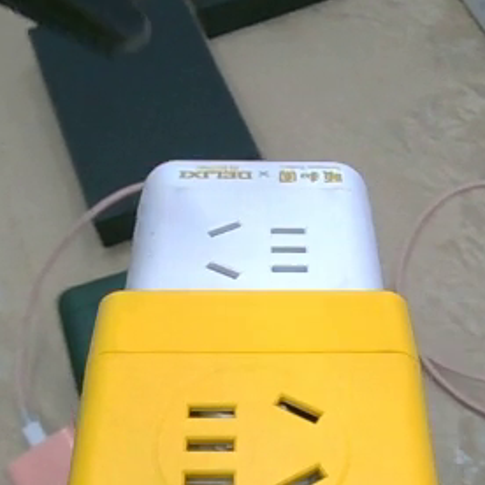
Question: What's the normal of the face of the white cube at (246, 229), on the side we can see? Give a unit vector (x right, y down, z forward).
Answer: [0.03, -0.70, -0.71]

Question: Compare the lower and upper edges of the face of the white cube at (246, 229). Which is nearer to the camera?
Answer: the lower edge

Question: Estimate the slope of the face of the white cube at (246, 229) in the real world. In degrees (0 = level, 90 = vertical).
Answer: 12°

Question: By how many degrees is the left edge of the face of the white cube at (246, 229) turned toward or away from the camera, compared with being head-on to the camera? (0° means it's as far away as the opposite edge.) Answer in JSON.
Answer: {"direction": "toward", "degrees": 3}

